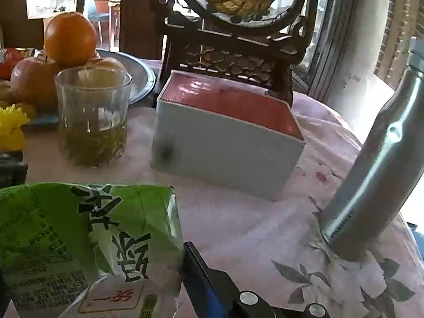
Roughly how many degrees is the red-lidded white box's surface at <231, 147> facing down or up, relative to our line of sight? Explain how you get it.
Normal (right, down, forward): [-0.01, 0.50, -0.87]
Result: down by 27°
